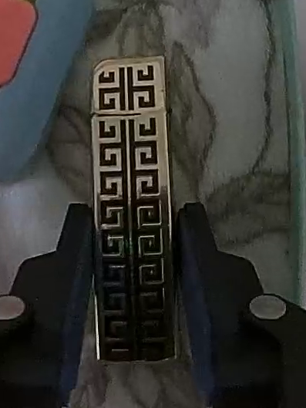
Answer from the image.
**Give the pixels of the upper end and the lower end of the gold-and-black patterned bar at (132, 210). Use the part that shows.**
(128, 57) and (136, 363)

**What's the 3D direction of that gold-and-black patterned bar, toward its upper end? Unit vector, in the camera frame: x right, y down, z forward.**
[-0.03, -1.00, 0.09]

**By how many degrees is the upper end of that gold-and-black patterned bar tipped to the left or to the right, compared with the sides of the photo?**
left by 1°

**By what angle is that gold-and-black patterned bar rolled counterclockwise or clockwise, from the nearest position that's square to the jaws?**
CCW by 2°

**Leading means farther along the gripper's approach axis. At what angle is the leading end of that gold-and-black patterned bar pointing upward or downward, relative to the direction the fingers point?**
up by 57°

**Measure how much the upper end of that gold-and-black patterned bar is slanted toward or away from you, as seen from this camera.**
away by 5°

